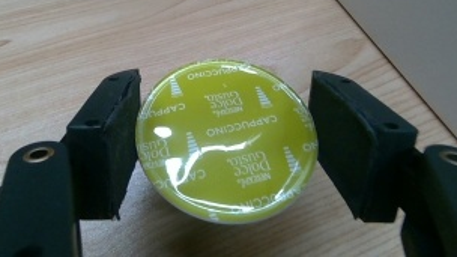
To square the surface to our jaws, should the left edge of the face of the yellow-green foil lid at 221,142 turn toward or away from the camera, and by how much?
0 deg
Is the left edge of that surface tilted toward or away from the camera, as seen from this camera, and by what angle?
5 deg toward the camera
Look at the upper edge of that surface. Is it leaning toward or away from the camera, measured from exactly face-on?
away from the camera
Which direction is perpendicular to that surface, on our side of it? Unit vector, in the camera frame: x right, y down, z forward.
(0.09, -0.45, -0.89)
